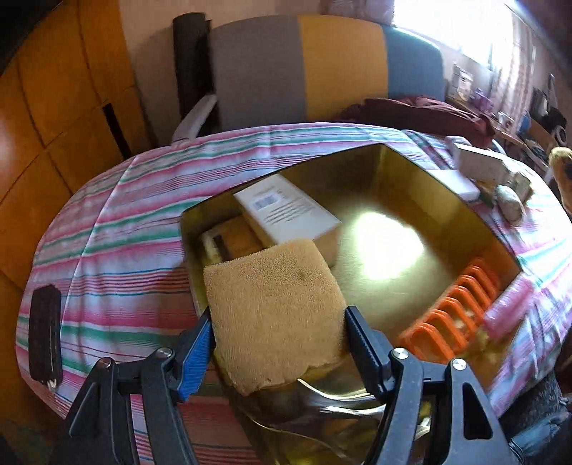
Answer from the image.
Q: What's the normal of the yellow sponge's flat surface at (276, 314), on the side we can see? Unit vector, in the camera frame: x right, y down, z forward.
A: x=0.01, y=-0.65, z=-0.76
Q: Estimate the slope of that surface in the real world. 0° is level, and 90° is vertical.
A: 4 degrees
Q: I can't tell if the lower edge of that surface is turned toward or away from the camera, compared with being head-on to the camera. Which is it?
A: toward the camera
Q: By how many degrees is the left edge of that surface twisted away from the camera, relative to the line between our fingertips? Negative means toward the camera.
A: 1
